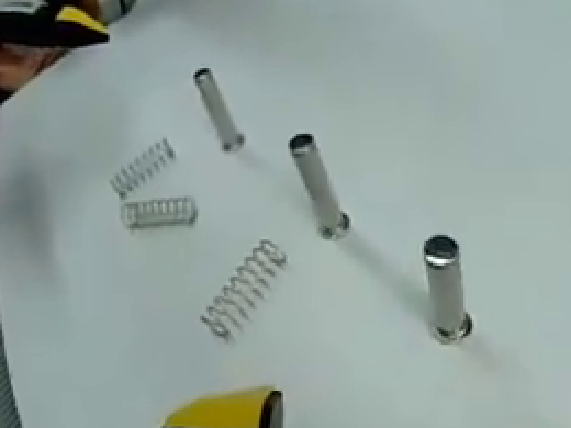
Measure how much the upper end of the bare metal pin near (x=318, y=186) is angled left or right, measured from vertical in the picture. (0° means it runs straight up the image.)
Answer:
left by 22°
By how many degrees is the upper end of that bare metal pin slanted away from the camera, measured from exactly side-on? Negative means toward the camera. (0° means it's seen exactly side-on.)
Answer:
-44
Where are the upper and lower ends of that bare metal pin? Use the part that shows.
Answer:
(x=298, y=135) and (x=339, y=237)
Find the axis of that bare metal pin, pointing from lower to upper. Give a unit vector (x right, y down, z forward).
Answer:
[-0.32, -0.64, -0.70]
